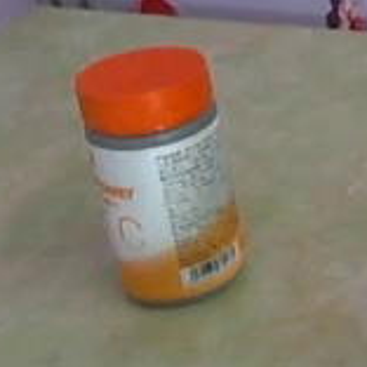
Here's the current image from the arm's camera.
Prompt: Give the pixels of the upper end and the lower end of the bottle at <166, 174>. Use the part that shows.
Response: <141, 49> and <191, 300>

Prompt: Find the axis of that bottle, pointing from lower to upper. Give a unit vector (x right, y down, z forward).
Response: x=-0.18, y=-0.88, z=-0.44

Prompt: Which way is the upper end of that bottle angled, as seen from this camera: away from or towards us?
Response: towards us

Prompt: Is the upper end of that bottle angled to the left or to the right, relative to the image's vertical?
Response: to the left

